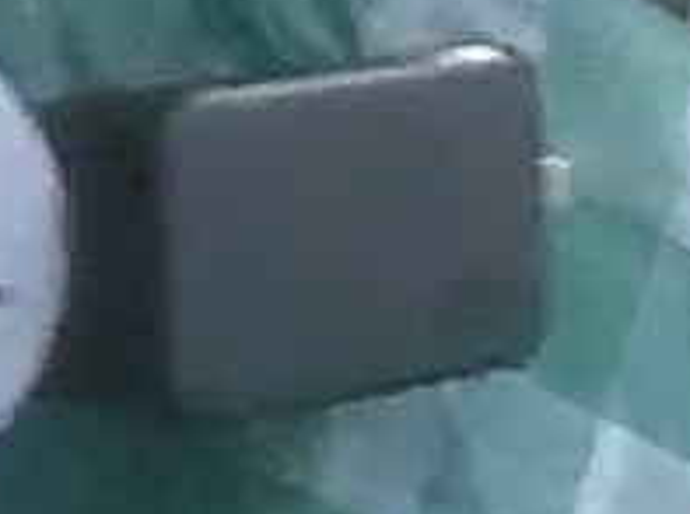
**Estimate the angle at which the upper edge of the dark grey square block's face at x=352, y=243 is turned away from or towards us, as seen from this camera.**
3° towards us

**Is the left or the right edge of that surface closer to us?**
The left edge

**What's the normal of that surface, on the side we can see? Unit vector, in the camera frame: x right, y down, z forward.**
[0.59, 0.05, -0.81]

